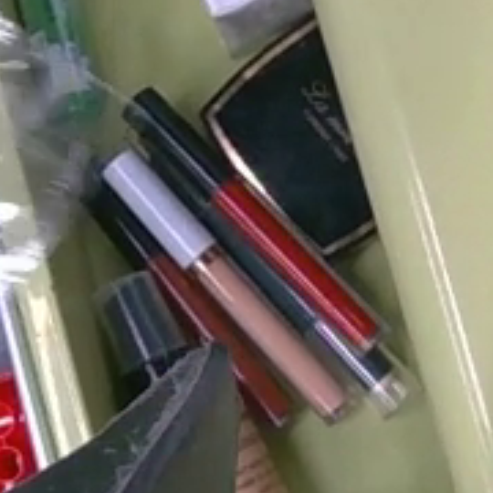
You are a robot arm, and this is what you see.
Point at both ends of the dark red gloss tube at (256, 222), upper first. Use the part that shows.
(134, 97) and (375, 344)
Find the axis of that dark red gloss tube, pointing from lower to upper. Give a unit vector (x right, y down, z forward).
x=-0.69, y=-0.72, z=0.09
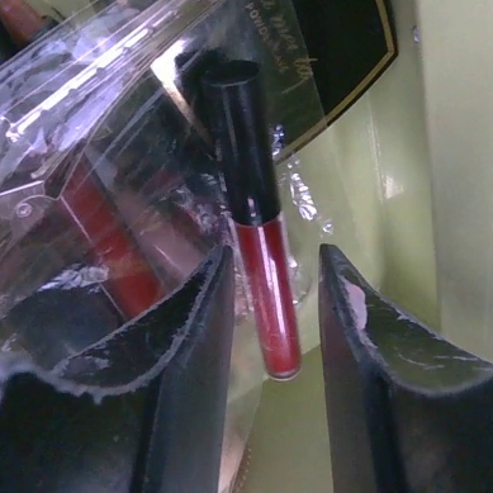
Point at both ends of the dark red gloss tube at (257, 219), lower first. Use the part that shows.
(288, 379) and (226, 62)
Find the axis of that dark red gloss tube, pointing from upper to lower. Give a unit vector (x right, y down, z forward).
x=0.17, y=0.80, z=0.57
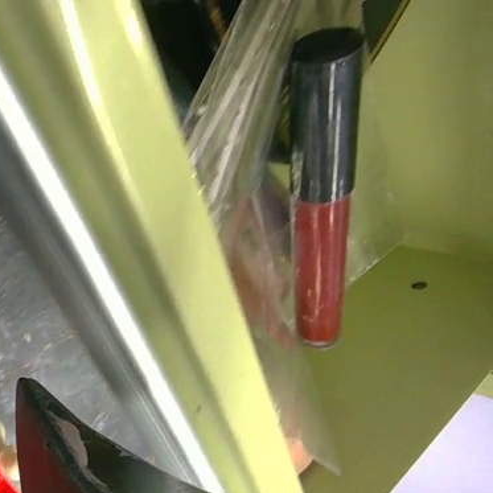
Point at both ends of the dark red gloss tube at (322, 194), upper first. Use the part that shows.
(326, 28) and (318, 347)
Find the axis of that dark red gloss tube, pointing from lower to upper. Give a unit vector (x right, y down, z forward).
x=-0.08, y=-0.70, z=-0.71
